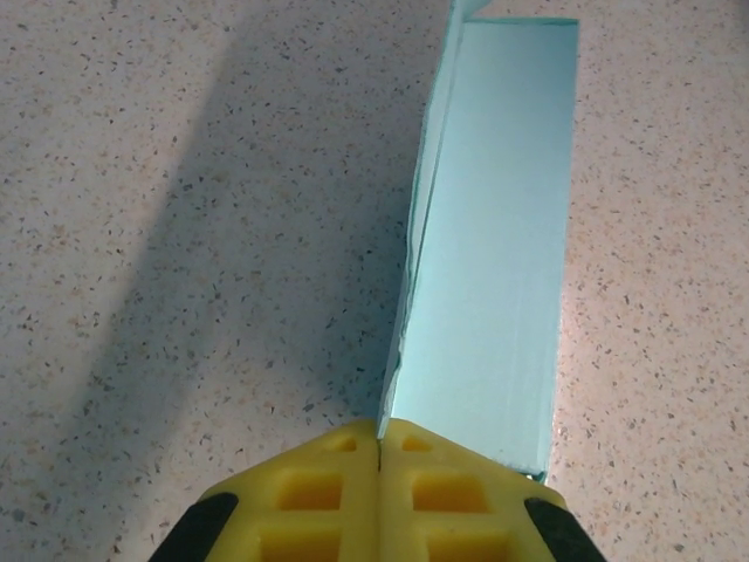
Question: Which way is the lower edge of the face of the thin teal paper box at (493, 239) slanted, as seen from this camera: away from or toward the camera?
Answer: toward the camera

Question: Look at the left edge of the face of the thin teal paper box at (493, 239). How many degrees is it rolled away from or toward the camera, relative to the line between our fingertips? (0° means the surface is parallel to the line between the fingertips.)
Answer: toward the camera by 1 deg

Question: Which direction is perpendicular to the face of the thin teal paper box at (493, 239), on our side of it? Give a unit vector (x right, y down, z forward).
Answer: x=-0.01, y=-0.32, z=-0.95

